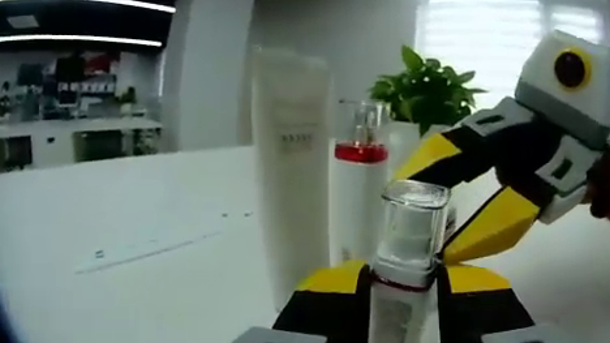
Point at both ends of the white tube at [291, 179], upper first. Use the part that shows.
[296, 49] and [302, 308]
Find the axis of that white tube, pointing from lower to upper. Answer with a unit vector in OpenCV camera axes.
[0.00, -0.98, -0.18]
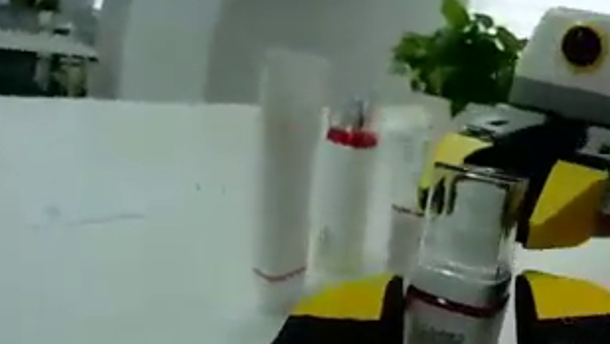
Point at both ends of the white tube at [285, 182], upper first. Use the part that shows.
[303, 52] and [278, 312]
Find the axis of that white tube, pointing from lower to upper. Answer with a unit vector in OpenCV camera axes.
[0.13, -0.97, -0.23]
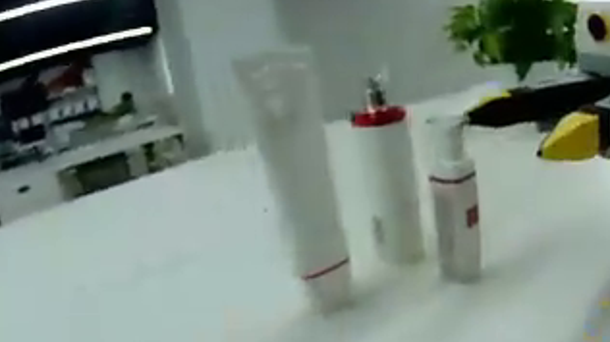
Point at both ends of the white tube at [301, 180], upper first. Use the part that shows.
[268, 52] and [334, 308]
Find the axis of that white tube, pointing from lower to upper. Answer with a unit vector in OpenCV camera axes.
[-0.24, -0.95, -0.20]
